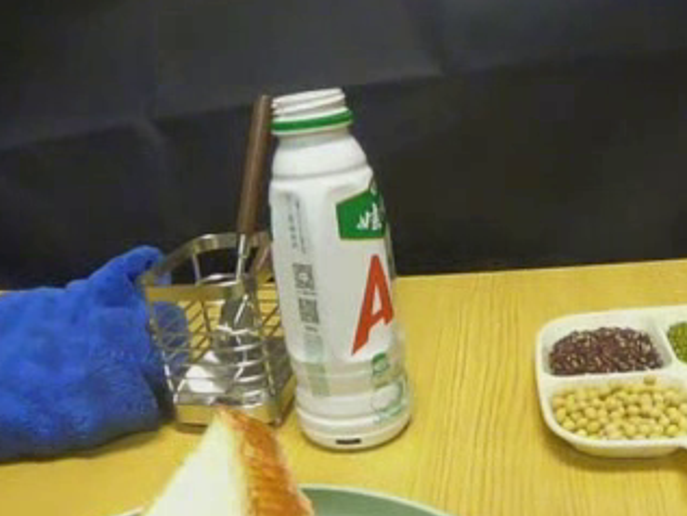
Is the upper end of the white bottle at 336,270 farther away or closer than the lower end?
closer
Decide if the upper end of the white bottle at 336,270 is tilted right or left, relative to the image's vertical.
left
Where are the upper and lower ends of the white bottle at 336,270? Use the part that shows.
305,92 and 363,448
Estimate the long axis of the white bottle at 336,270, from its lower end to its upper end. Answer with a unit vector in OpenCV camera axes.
(-0.14, -0.97, -0.21)
